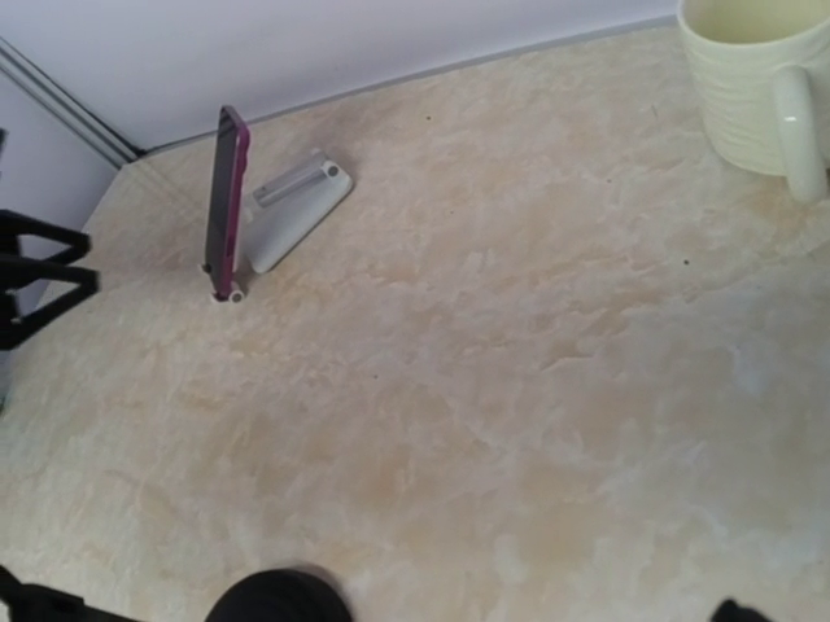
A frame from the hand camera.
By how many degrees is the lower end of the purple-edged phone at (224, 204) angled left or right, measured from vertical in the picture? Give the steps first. Ends: lower (215, 300); upper (236, 107)
Result: left by 6 deg
